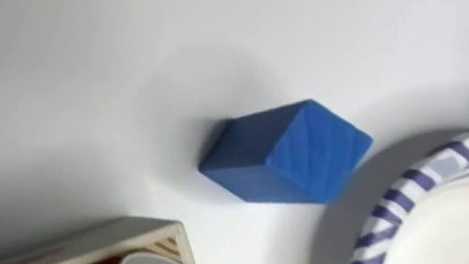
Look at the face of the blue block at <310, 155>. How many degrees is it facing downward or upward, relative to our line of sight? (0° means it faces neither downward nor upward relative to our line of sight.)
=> up by 4 degrees
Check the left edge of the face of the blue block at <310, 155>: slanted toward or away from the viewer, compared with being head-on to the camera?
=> toward
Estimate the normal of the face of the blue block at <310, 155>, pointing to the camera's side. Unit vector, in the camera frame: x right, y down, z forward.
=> (0.45, -0.09, -0.89)
